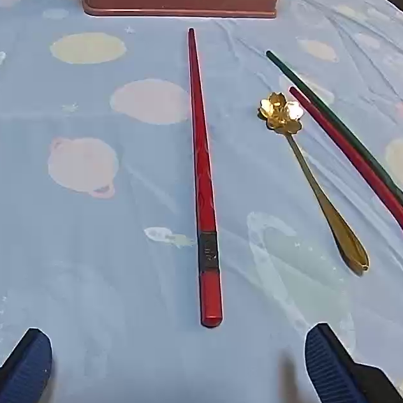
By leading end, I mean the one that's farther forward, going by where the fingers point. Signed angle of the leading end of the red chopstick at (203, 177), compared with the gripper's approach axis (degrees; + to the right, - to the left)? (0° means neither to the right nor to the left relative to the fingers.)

0

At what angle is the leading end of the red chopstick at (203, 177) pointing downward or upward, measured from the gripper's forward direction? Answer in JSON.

{"direction": "up", "degrees": 36}

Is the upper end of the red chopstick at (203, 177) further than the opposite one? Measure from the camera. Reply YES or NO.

YES

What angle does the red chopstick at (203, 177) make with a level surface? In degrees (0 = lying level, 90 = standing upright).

1°

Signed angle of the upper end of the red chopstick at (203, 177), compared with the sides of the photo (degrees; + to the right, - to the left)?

-4

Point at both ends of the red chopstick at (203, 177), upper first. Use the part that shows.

(190, 28) and (212, 327)

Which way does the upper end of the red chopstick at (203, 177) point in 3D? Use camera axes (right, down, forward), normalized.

x=-0.05, y=-0.75, z=0.66

